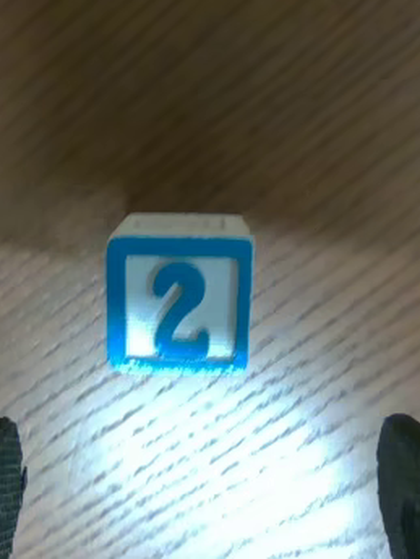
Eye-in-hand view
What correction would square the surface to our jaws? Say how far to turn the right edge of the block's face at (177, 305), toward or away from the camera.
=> turn it toward the camera by 1 deg
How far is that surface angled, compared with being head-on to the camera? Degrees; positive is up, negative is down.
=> -18
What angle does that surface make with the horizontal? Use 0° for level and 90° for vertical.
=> 1 deg
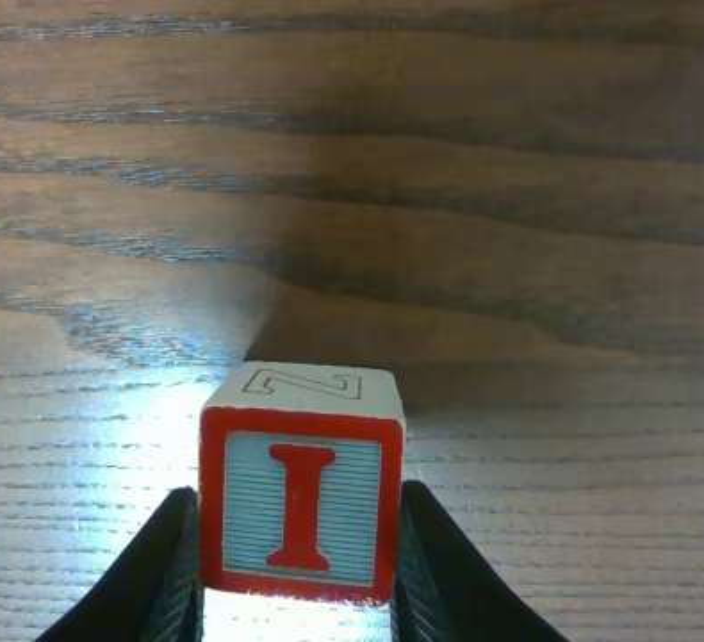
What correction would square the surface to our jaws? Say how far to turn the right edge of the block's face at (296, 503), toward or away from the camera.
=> turn it away from the camera by 5 deg
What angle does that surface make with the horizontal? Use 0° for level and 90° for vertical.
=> 9 deg
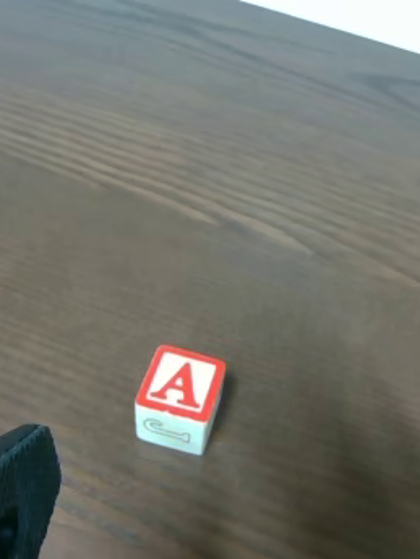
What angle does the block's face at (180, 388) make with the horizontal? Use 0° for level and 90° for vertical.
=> 2 deg
